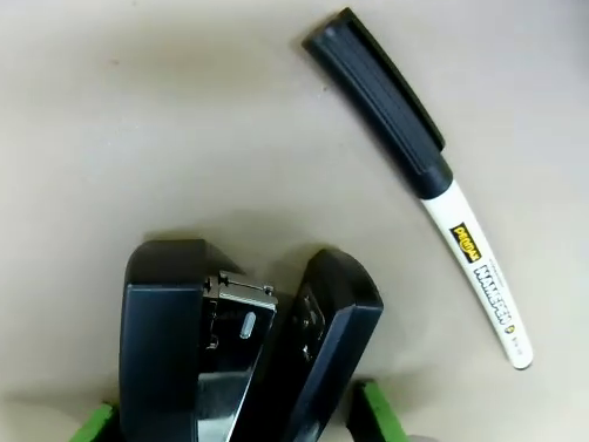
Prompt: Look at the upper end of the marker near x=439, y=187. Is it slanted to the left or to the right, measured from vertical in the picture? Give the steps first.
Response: Ends: upper x=324, y=24; lower x=524, y=368
Result: to the left

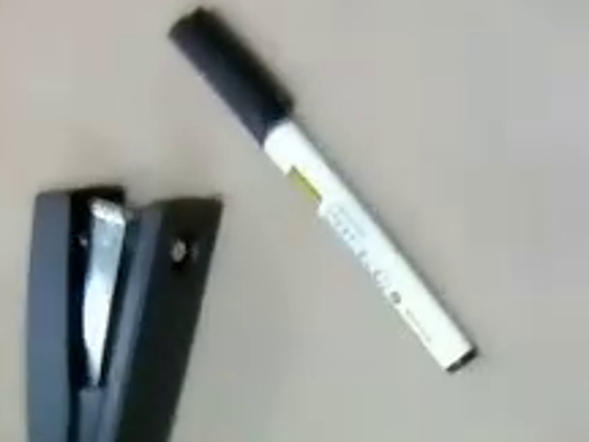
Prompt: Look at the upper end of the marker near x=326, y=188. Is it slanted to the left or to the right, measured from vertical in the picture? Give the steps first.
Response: Ends: upper x=184, y=16; lower x=459, y=367
Result: to the left

